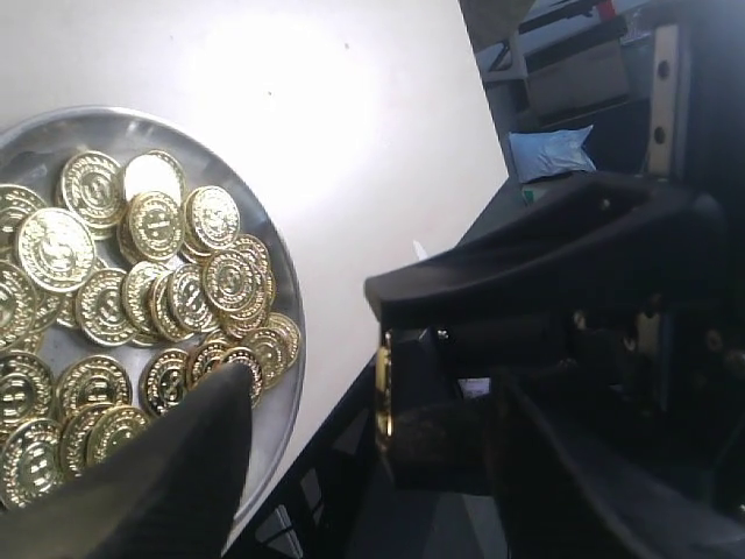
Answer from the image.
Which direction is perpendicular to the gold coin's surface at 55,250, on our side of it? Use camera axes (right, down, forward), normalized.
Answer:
[0.89, -0.15, -0.43]
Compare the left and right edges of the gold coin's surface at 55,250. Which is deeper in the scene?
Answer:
The right edge.
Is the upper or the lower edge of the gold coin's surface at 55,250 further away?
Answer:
The upper edge.
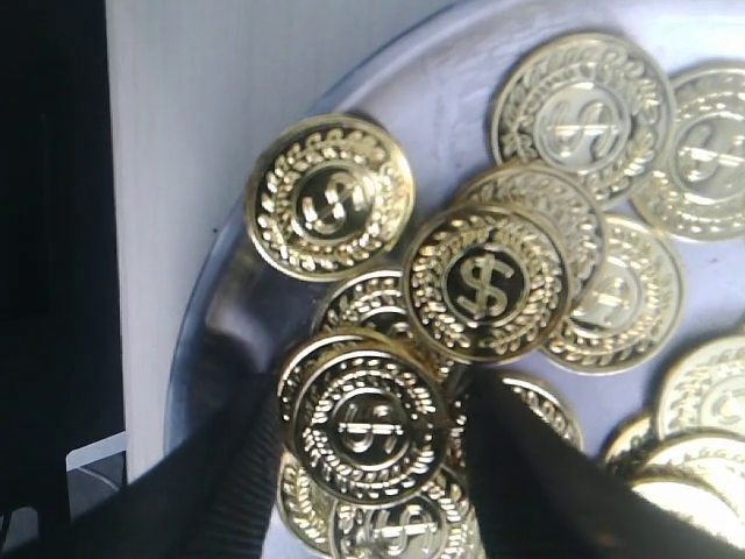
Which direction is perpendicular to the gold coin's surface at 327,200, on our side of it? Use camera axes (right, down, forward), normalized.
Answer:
[0.23, 0.42, -0.88]
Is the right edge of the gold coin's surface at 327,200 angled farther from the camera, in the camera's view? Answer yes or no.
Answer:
Yes.
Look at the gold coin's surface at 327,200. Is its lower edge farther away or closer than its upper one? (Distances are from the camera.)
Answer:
Farther away.
